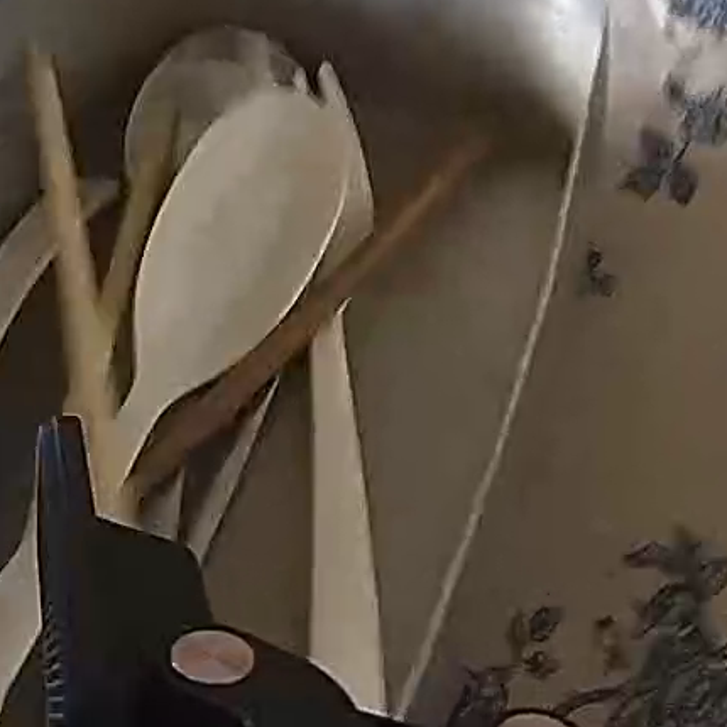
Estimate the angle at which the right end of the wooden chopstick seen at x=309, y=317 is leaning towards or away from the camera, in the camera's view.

Away by 25°.

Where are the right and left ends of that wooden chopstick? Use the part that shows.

x=485, y=135 and x=123, y=490

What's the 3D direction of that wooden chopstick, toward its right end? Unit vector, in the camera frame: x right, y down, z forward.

[0.64, -0.65, 0.41]

